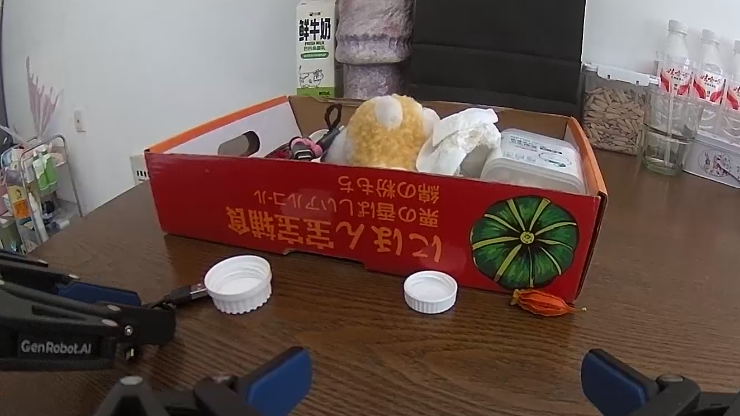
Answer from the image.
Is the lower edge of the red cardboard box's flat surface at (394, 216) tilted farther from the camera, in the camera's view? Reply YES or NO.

YES

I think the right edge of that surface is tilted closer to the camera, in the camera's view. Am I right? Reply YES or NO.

YES

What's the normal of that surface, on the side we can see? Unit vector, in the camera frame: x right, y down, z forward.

x=-0.36, y=0.44, z=-0.83

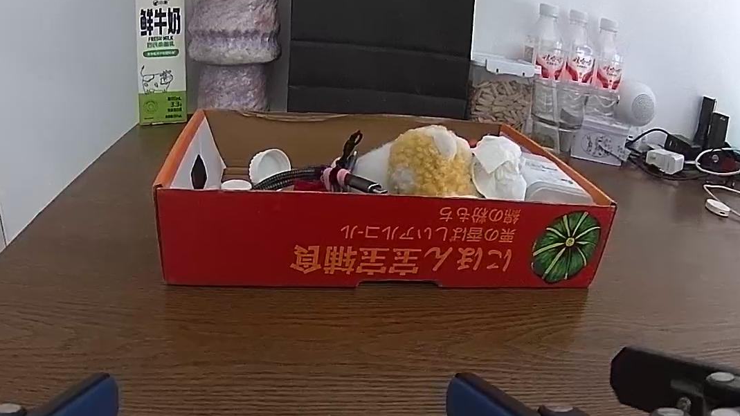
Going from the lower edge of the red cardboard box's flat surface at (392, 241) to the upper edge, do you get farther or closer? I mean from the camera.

Closer.

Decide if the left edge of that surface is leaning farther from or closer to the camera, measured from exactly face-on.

Closer.

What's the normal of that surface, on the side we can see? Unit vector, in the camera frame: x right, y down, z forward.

x=0.16, y=0.45, z=-0.88

